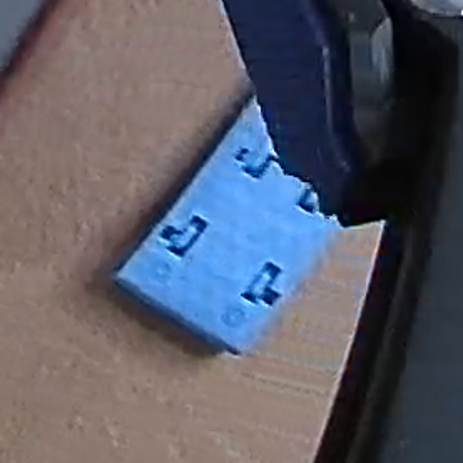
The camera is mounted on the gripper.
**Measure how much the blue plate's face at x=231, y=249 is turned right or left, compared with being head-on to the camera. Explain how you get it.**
Normal (right, down, forward): x=0.24, y=0.07, z=-0.97
Result: 14 degrees right

